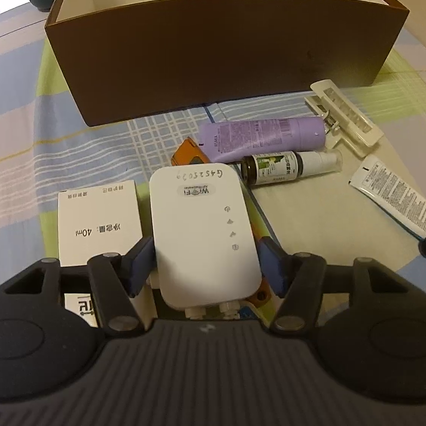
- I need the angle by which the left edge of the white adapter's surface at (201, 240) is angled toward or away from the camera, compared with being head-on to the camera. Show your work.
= Normal (right, down, forward): x=0.06, y=-0.37, z=-0.93
Result: Toward by 1°
